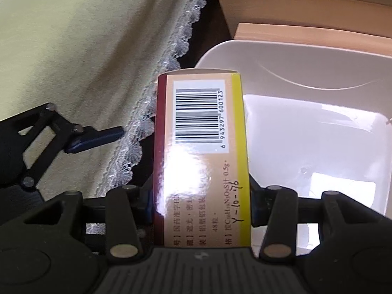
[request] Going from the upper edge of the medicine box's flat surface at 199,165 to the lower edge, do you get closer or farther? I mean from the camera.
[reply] closer
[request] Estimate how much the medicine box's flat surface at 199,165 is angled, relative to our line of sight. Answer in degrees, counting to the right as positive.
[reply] -1
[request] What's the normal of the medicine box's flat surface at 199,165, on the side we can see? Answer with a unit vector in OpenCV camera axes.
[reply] [-0.03, -0.26, -0.96]
